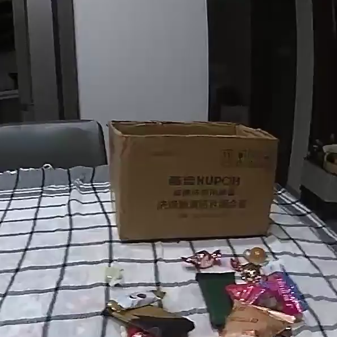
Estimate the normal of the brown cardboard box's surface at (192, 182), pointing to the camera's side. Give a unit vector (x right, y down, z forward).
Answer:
x=0.22, y=0.27, z=-0.94
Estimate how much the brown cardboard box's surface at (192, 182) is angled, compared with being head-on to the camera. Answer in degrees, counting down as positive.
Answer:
19
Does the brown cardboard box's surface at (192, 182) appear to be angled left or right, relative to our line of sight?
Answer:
Right
